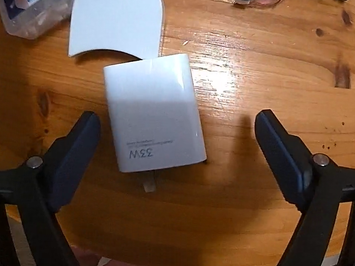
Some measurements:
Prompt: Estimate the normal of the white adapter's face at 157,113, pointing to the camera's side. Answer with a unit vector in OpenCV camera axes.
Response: [0.00, 0.12, -0.99]

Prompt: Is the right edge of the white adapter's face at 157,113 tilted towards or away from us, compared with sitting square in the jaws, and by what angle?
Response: 0 degrees.

